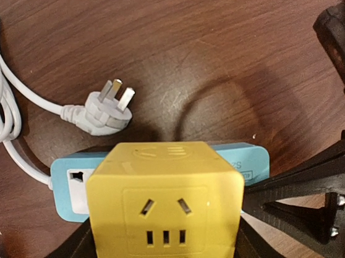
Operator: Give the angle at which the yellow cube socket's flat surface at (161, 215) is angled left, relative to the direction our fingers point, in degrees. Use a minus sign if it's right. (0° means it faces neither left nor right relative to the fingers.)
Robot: -3
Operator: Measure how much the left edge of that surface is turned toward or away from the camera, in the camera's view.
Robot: 2 degrees toward.
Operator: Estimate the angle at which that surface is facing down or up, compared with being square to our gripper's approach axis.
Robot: 24 degrees up.
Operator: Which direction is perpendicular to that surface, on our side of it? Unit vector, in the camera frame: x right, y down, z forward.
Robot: [0.09, 0.06, -0.99]
